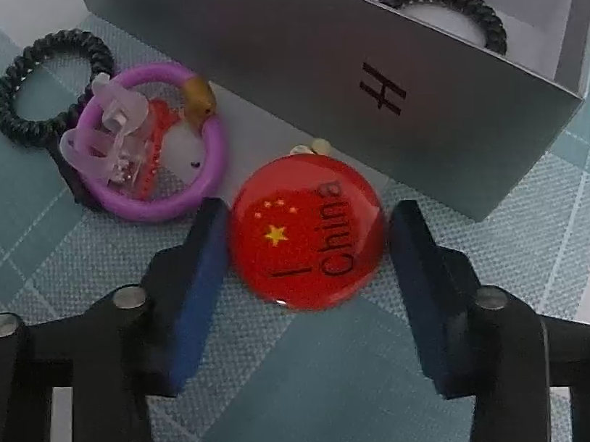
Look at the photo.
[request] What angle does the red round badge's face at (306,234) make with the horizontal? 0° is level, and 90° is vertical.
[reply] 21°.
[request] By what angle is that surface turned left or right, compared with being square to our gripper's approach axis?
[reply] Right by 1°.
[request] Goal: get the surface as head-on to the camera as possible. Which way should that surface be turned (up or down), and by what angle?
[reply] Turn it up by 3°.
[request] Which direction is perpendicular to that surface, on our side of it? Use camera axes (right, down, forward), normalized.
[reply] [-0.02, 0.02, -1.00]
